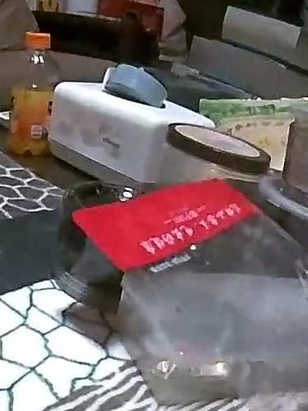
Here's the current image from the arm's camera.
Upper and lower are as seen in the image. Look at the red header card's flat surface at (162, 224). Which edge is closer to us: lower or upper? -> Lower.
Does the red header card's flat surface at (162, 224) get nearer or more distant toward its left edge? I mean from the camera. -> Nearer.
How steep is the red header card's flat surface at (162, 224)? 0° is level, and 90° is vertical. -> 20 degrees.
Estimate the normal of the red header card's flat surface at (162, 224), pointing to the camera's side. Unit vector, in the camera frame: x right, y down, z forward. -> x=0.38, y=-0.72, z=-0.59
